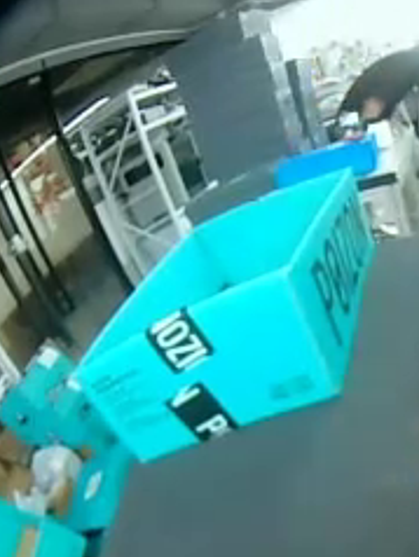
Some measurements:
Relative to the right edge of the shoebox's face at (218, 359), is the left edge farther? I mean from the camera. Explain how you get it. Normal (right, down, forward): x=-0.29, y=0.43, z=-0.86
Result: Yes.
